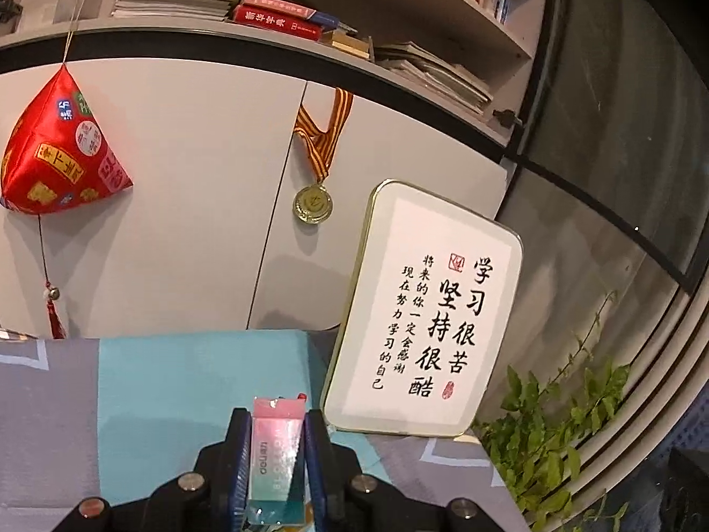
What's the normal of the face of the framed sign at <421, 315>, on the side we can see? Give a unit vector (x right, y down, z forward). x=0.31, y=0.06, z=-0.95
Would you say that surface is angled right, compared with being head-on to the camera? Yes
